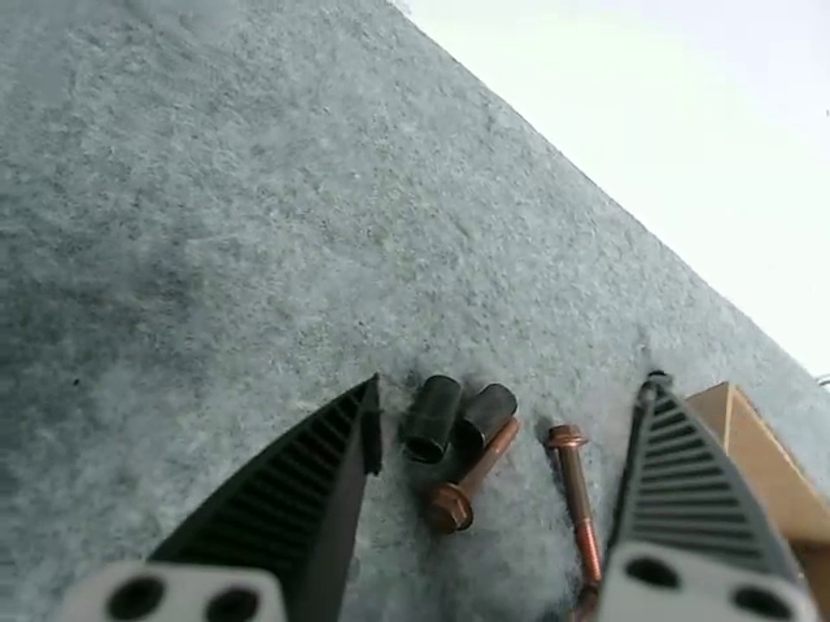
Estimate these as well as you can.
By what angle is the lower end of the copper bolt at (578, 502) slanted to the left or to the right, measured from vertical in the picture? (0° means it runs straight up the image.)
to the right by 12 degrees
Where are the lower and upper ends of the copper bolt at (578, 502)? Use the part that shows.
(595, 585) and (562, 425)
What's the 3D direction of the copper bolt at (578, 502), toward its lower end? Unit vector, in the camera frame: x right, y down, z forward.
(0.10, 0.90, -0.42)
